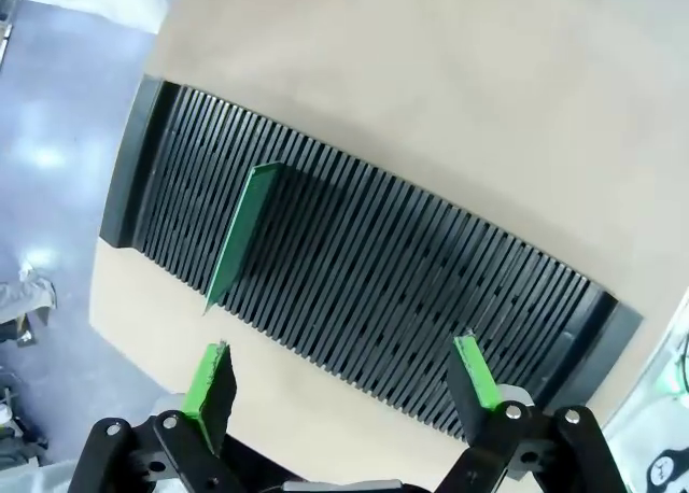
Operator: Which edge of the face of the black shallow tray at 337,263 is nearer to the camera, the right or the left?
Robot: Right.
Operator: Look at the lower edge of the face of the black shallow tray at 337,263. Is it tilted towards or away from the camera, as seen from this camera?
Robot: Away.
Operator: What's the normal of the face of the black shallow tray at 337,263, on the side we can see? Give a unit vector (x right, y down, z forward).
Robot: x=-0.27, y=0.18, z=-0.94
